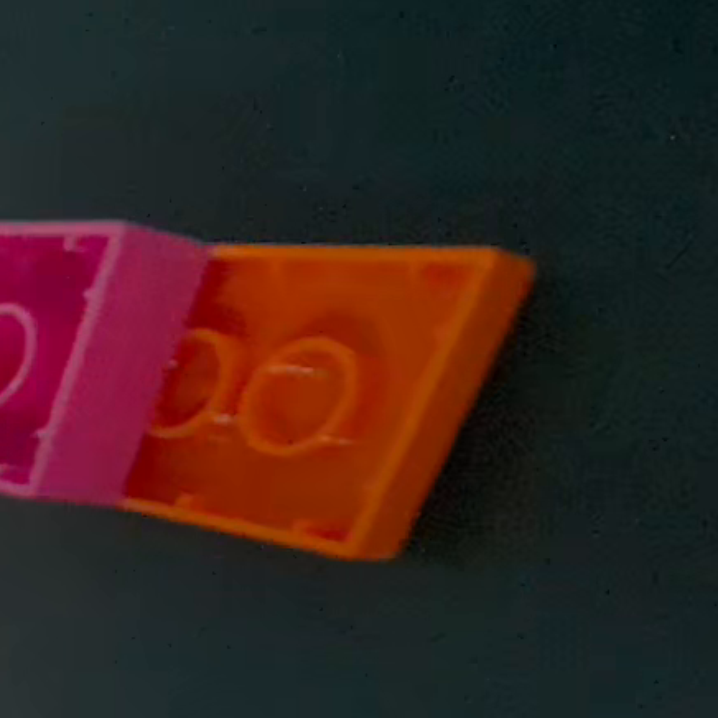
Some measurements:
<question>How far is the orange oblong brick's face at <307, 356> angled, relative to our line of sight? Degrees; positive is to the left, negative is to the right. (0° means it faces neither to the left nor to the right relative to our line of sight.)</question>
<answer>29</answer>
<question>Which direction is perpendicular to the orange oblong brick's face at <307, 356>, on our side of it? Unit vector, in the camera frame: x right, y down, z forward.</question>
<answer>(-0.46, -0.17, -0.87)</answer>
